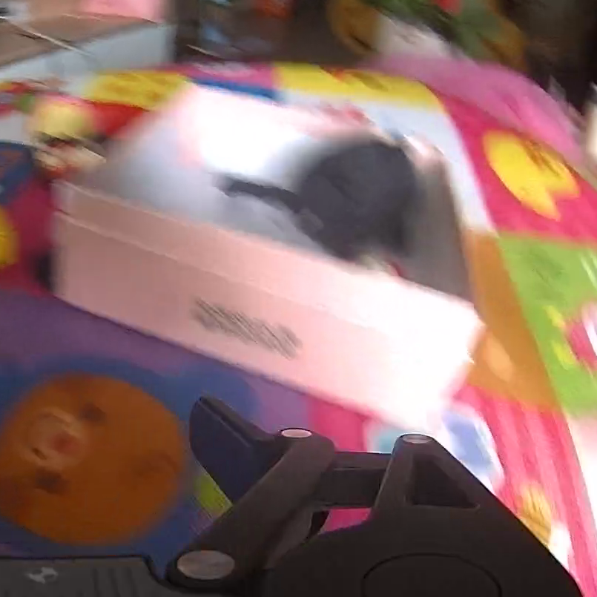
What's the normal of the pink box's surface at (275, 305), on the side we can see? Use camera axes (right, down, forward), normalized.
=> [-0.16, 0.51, -0.84]
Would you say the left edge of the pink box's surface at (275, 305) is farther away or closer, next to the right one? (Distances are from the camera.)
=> Farther away
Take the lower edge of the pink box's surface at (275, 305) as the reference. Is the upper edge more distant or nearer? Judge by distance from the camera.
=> Nearer
